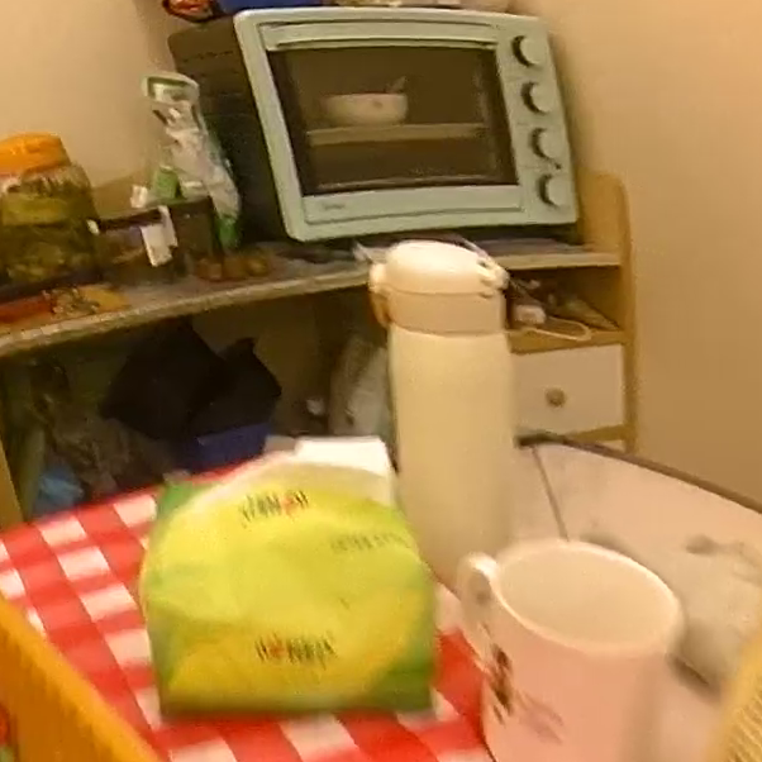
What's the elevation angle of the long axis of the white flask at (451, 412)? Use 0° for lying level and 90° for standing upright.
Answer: 83°.
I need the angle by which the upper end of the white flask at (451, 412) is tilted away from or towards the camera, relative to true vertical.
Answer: 6° away.
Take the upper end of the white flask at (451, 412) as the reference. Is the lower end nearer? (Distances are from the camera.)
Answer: No.
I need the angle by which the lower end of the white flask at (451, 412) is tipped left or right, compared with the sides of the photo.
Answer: 6° right.
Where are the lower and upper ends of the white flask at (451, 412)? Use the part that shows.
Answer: (463, 587) and (424, 239)
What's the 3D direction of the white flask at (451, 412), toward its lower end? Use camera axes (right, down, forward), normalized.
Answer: x=0.10, y=0.97, z=0.22
